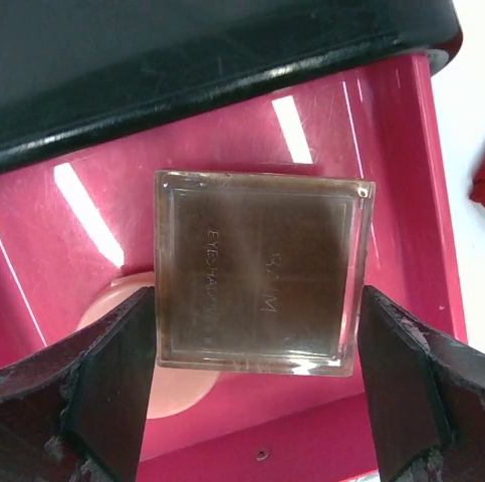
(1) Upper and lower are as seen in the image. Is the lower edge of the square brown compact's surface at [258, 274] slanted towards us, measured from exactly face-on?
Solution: No.
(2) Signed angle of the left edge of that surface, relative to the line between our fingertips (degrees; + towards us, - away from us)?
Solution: 1
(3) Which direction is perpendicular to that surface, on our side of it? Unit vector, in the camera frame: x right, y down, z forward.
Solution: x=-0.03, y=0.24, z=-0.97
